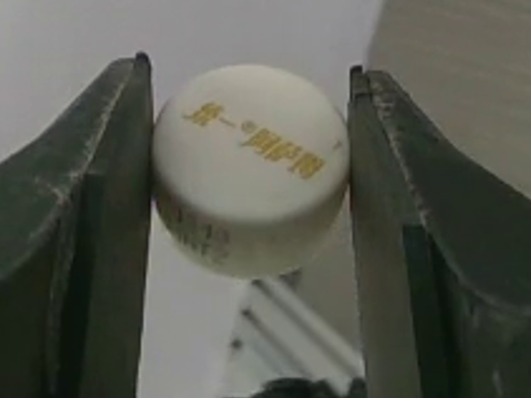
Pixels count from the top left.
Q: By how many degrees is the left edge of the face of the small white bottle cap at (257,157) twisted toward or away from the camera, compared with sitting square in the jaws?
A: toward by 3 degrees
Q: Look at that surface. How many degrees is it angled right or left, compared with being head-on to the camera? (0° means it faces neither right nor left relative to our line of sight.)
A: right by 3 degrees
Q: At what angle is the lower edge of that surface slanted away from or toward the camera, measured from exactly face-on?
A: toward by 34 degrees
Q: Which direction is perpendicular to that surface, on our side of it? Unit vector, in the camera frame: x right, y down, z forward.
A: [0.05, -0.53, -0.85]
